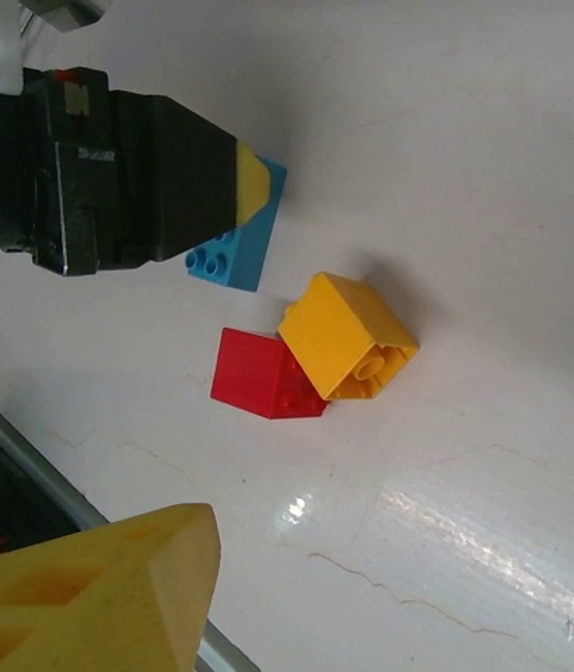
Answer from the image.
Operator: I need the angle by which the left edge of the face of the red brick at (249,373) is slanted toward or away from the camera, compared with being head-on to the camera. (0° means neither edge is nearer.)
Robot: away from the camera by 48 deg
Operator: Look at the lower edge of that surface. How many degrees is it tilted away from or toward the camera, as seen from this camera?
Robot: toward the camera by 3 deg
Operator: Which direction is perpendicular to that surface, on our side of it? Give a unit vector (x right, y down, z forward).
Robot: [-0.69, -0.09, -0.72]
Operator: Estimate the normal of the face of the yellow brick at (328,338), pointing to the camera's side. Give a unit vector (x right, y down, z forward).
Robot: [-0.69, -0.09, -0.72]
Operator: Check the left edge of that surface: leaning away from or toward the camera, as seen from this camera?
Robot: away from the camera
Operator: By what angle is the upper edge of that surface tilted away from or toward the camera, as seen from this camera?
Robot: away from the camera by 6 deg
